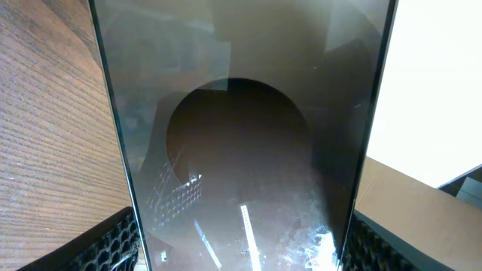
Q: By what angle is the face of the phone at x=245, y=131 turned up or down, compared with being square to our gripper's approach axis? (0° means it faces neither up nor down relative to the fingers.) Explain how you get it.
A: Normal (right, down, forward): [-0.06, 0.37, -0.93]
Fingers: [0.01, -0.44, 0.90]
Result: Up by 4 degrees
